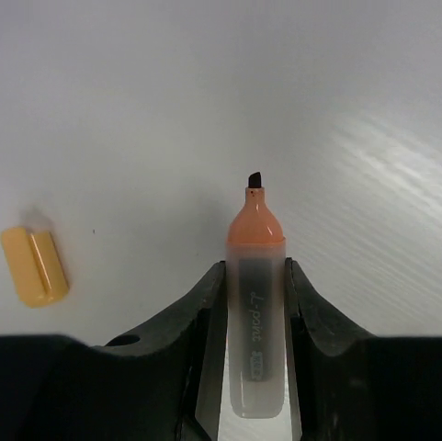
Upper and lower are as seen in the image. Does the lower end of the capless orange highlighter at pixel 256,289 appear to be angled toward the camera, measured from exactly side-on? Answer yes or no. No.
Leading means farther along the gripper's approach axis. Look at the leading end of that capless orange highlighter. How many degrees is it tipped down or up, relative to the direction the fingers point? Up by 47 degrees.
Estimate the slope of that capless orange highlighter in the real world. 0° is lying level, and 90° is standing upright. 2 degrees.
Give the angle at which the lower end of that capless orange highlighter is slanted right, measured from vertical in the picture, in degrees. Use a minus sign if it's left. 1
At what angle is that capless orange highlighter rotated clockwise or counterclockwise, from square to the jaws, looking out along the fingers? 0 degrees.
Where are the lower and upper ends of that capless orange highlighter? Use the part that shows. 258,418 and 254,173
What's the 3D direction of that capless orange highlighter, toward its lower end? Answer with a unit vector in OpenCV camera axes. x=0.03, y=0.99, z=0.11
